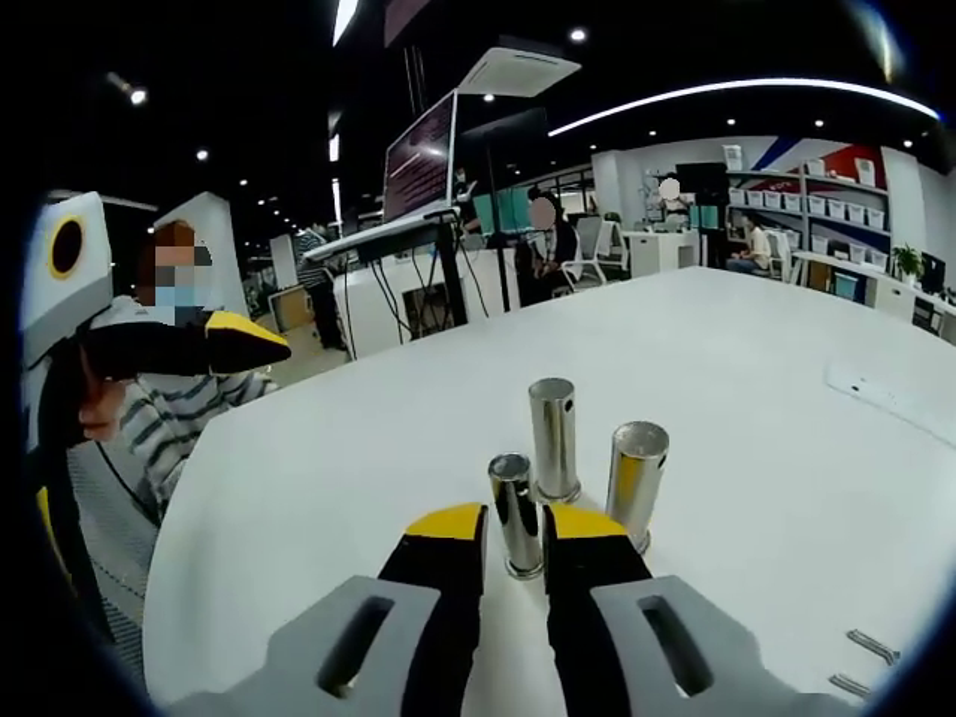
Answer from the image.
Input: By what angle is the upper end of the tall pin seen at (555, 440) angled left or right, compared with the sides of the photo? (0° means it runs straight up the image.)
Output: 4 degrees left
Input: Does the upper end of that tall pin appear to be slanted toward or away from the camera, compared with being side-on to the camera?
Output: toward
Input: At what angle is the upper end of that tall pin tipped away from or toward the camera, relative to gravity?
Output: 1 degree away
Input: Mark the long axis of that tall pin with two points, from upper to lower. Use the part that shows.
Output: (549, 378) and (559, 502)
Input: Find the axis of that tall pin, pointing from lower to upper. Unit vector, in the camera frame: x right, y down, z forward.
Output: [-0.18, -0.91, -0.36]
